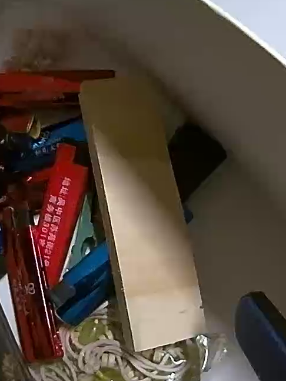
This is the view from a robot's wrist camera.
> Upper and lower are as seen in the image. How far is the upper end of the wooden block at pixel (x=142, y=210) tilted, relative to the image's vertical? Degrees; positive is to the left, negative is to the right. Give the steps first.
Ends: upper (x=112, y=75); lower (x=167, y=345)
Result: 12
